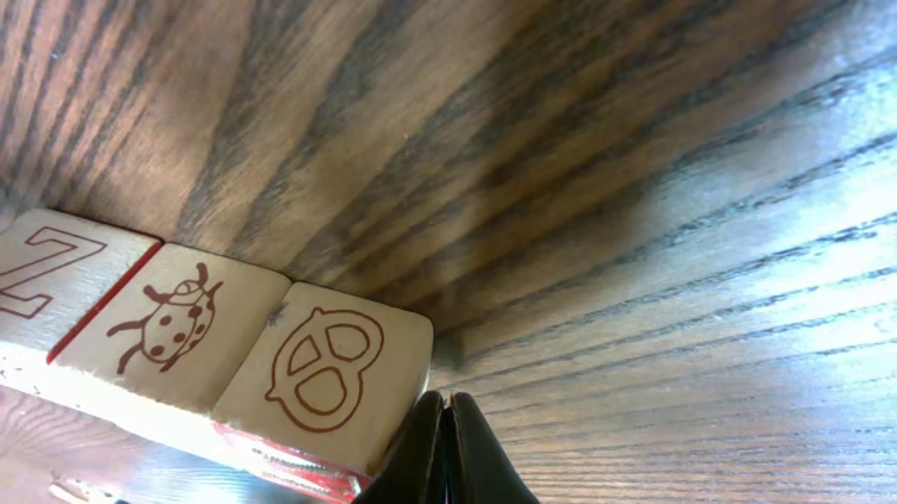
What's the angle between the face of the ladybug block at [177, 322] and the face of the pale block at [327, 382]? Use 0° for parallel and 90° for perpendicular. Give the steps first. Normal (right, down, forward): [0.09, -0.54, -0.84]
Other normal: [0.07, -0.54, -0.84]
Result: 1°
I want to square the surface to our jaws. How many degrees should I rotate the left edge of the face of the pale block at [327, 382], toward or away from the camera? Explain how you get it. Normal (right, down, forward): [0.07, -0.54, -0.84]
Line between the fingertips: [1.00, 0.01, 0.00]
Result: Turn it away from the camera by 4°
